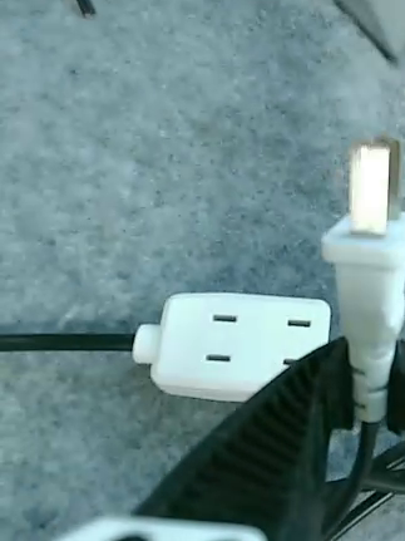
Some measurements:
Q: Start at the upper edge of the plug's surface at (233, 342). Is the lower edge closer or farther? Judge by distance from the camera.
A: Closer.
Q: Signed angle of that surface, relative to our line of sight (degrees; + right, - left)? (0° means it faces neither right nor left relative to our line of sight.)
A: -10
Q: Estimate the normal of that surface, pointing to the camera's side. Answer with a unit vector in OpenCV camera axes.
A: (-0.21, -0.34, -0.92)
